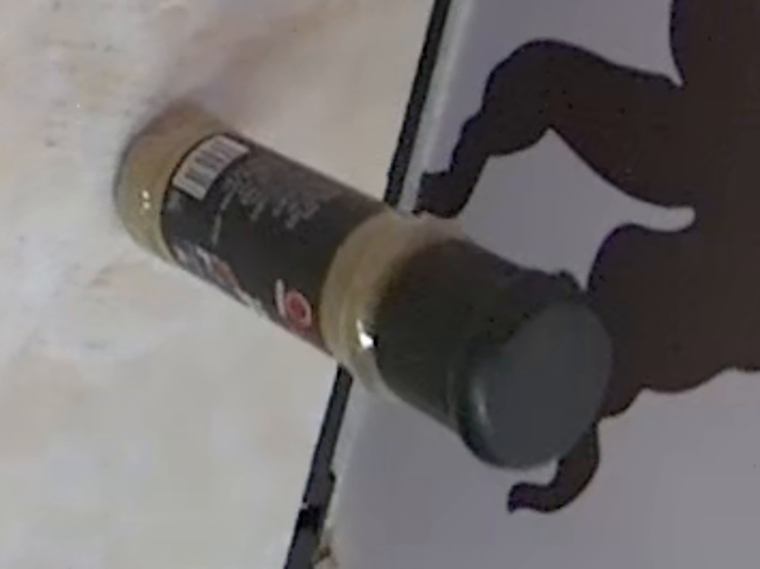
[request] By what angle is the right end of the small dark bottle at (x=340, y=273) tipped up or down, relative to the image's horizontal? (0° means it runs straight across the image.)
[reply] down by 29°
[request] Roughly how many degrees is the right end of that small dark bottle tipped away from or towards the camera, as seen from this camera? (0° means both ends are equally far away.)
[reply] towards by 36°
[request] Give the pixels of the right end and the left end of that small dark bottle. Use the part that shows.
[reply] (x=596, y=415) and (x=125, y=154)
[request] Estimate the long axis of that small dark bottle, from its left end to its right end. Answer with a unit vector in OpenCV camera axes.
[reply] (0.73, 0.37, -0.57)
